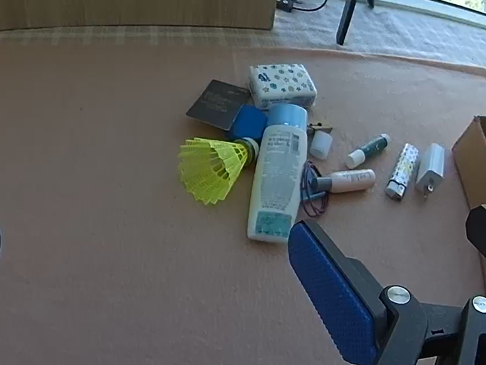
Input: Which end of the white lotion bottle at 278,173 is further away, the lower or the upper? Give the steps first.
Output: Ends: upper 286,103; lower 266,242
Axis, lower to upper (right, down, forward): x=0.17, y=-0.89, z=0.41
Result: Upper.
